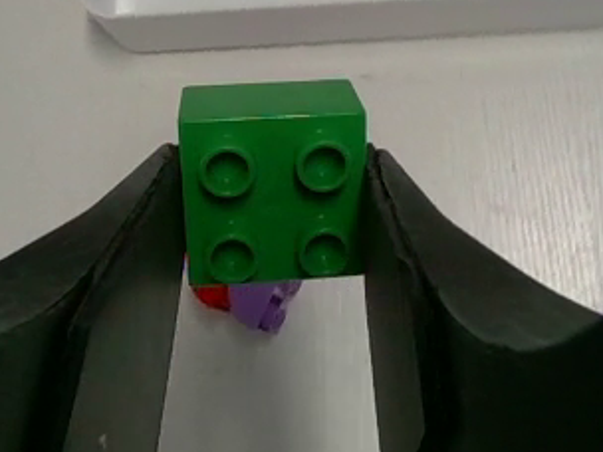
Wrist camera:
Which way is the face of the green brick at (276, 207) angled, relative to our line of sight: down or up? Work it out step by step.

Normal (right, down, forward): x=0.07, y=0.38, z=-0.92
Result: down

